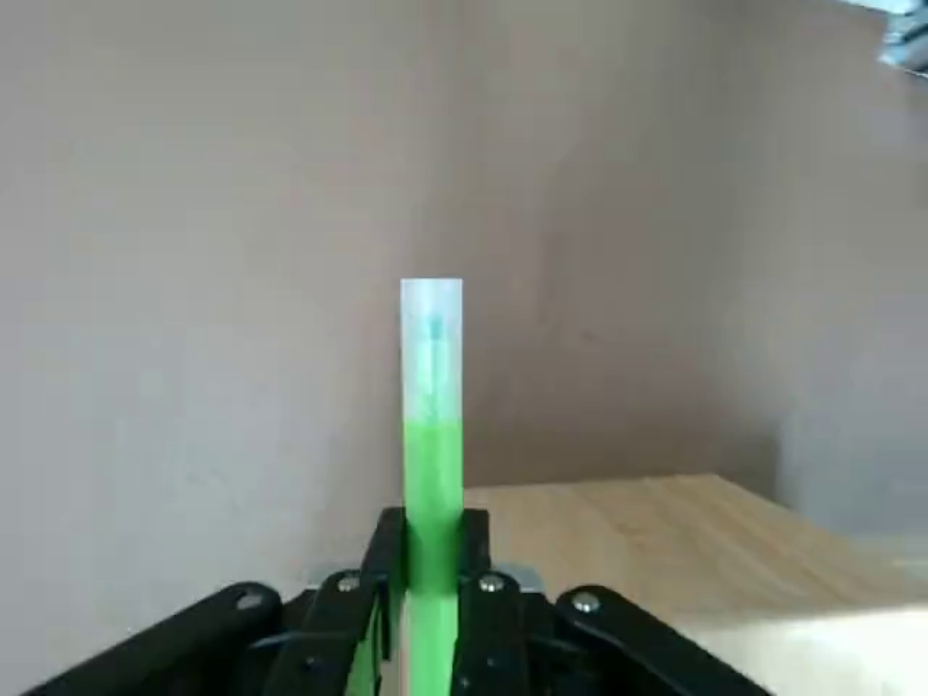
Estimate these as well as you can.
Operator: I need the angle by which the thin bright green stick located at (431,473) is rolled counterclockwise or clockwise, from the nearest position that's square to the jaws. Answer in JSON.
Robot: {"direction": "counterclockwise", "degrees": 1}
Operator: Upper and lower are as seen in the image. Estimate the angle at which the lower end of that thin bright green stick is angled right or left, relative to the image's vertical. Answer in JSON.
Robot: {"direction": "right", "degrees": 1}
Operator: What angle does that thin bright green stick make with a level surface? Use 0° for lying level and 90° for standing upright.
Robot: 4°
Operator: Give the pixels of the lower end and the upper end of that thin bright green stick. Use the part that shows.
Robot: (435,695) and (428,279)
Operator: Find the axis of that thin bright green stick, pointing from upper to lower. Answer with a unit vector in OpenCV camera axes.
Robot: x=0.02, y=1.00, z=0.00
